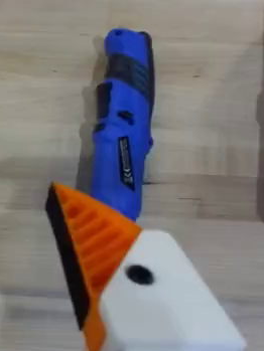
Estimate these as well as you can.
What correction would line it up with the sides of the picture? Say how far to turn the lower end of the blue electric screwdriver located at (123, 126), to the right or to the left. Turn it 6° to the right.
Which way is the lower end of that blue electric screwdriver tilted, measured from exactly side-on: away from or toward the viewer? Toward the viewer.
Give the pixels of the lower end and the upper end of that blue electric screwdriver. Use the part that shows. (113, 217) and (133, 27)
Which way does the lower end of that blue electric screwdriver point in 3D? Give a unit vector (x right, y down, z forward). (-0.09, 0.98, -0.16)
